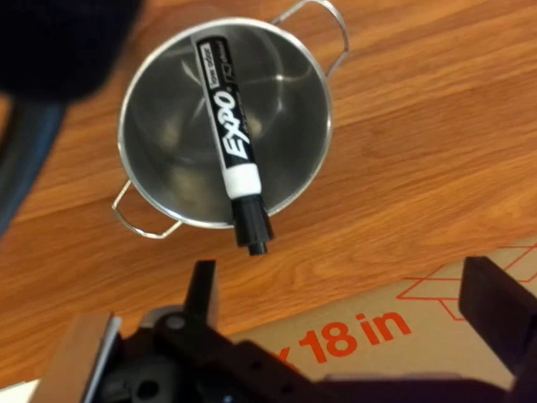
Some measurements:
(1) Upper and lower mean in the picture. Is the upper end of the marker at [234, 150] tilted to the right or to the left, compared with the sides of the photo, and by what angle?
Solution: 13° left.
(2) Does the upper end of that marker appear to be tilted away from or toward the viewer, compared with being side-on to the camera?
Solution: Away.
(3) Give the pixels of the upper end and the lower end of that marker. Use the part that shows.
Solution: [207, 36] and [259, 254]
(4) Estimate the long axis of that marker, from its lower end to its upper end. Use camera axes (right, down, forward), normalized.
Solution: x=-0.23, y=-0.96, z=0.13
